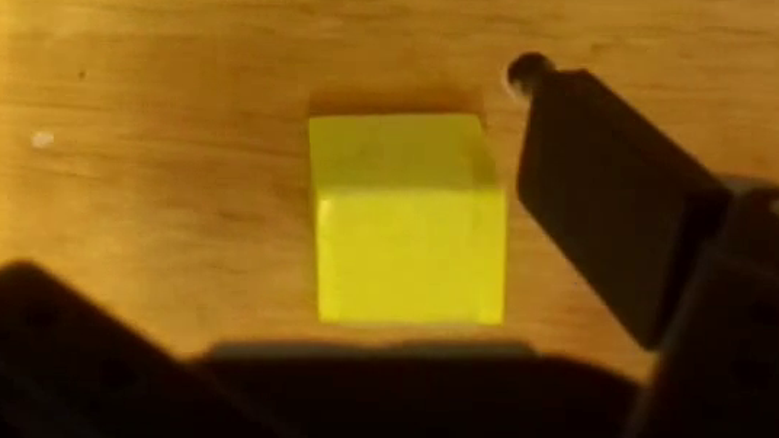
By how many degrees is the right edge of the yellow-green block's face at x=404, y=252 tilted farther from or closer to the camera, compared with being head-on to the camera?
7 degrees farther from the camera
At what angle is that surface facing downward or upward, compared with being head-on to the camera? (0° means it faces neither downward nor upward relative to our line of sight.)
26 degrees downward
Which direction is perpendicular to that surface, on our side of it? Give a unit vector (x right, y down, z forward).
x=0.11, y=0.41, z=-0.91
